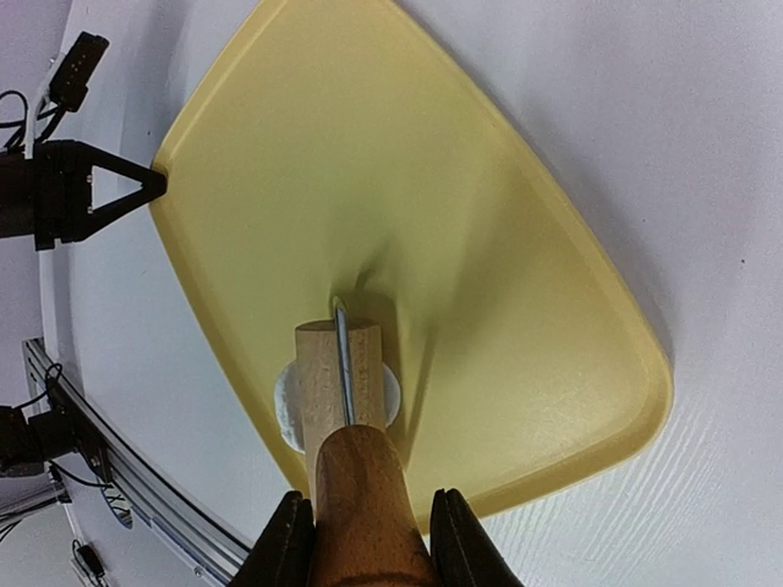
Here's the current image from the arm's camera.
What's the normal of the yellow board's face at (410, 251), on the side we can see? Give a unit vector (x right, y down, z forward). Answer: [-0.45, 0.17, -0.88]
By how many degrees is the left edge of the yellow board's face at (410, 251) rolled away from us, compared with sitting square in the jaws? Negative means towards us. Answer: 28
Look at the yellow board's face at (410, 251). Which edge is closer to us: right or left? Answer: Right.
